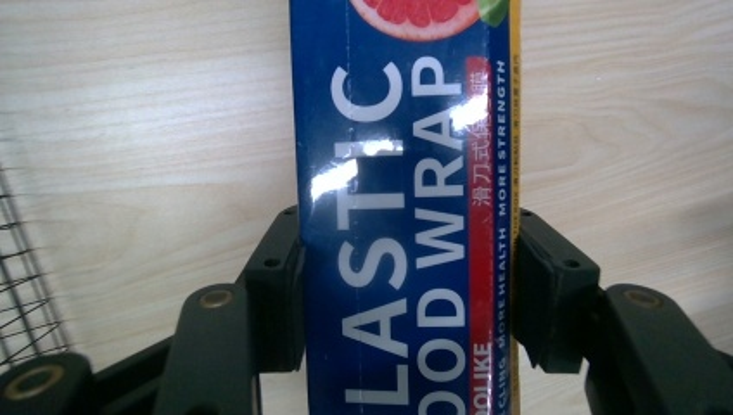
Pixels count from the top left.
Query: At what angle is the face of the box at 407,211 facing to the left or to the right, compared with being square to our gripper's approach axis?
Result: 4° left
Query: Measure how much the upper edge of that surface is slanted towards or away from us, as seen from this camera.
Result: 5° towards
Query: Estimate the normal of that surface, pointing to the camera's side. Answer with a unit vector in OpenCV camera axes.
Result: [-0.08, 0.07, -0.99]
